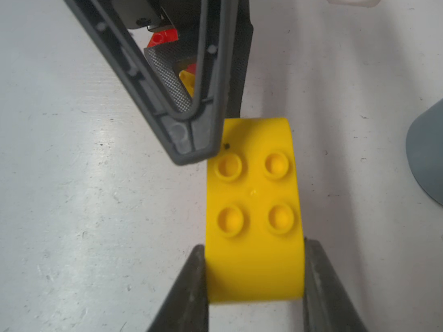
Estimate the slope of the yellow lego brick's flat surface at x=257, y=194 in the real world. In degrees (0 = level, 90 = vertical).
5 degrees
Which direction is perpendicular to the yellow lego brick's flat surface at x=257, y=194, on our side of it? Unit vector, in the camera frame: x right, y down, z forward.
[-0.01, -0.20, -0.98]
